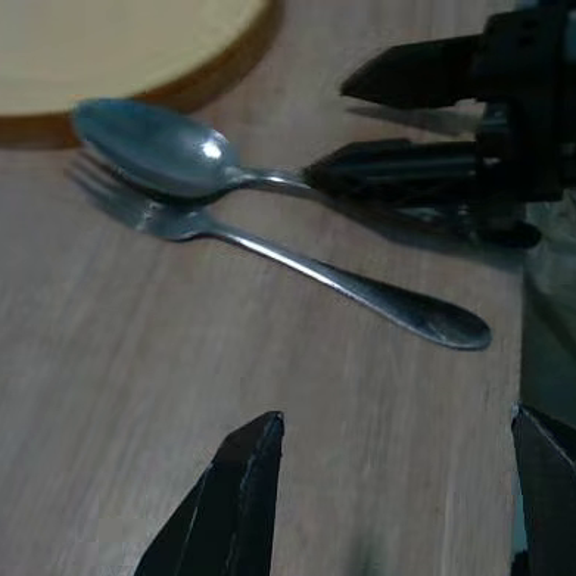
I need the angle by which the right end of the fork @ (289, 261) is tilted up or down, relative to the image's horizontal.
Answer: down by 20 degrees
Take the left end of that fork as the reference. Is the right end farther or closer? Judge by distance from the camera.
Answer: closer
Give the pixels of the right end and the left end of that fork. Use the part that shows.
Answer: (491, 337) and (69, 179)
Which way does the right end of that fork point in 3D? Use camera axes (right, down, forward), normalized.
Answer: [0.91, 0.34, -0.25]
